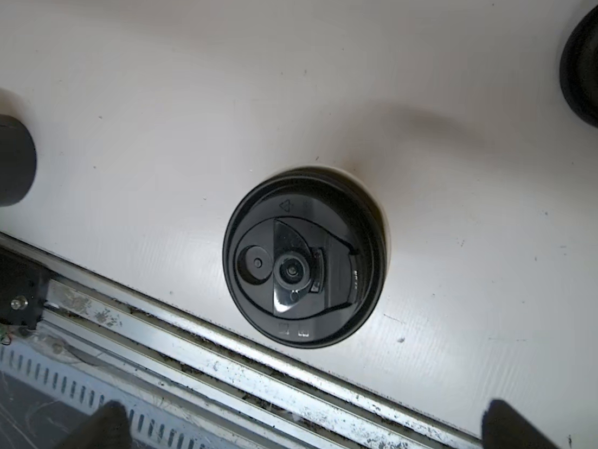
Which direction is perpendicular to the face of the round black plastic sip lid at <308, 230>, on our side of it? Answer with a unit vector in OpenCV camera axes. [-0.31, 0.11, -0.94]
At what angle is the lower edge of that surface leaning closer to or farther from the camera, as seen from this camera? 7 degrees farther
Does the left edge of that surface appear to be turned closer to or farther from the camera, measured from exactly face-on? Farther
